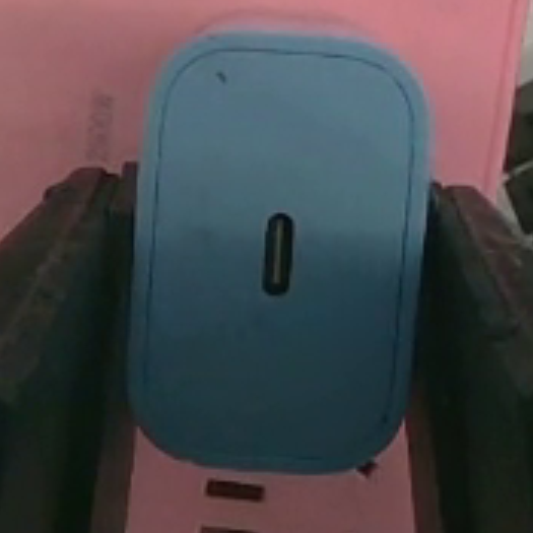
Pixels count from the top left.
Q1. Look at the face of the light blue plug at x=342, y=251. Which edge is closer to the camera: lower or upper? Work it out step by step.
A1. Normal (right, down, forward): (0.03, 0.22, -0.98)
Result: upper

